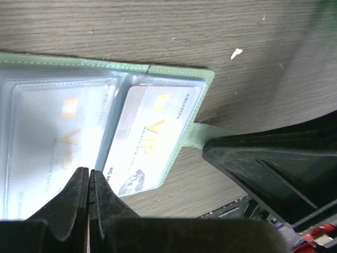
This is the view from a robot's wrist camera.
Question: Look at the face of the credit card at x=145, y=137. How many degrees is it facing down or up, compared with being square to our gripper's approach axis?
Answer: 12 degrees up

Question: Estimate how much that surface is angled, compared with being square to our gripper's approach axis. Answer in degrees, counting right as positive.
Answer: 31

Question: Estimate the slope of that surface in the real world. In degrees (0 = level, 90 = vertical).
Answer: 3 degrees

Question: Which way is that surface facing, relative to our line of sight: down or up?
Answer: down

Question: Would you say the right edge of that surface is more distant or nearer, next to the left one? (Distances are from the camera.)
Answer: more distant

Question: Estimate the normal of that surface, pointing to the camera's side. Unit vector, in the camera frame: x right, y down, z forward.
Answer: x=0.66, y=0.51, z=-0.55

